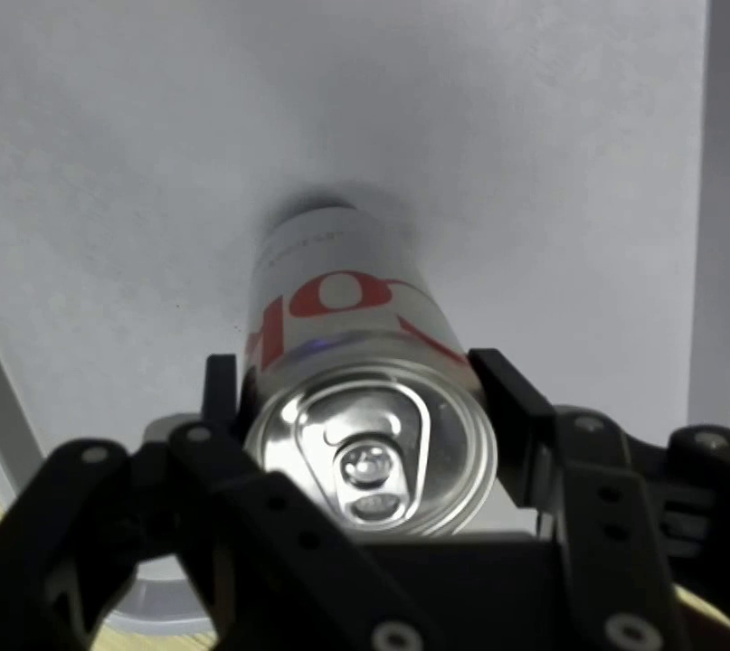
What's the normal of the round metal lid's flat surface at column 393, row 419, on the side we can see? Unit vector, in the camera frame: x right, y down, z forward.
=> [0.12, 0.32, -0.94]
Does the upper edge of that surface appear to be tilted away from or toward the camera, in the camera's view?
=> toward the camera
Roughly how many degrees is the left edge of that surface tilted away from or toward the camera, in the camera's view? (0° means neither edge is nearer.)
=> 10° toward the camera
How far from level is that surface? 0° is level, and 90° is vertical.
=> 8°
